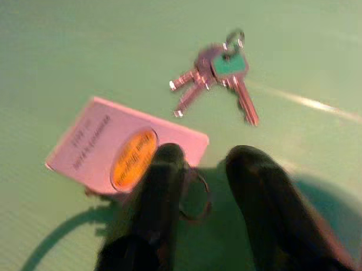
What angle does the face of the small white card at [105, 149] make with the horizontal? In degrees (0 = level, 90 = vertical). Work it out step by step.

Normal (right, down, forward): [-0.23, -0.44, -0.87]
Up: [-0.16, -0.40, -0.90]
Result: 5 degrees

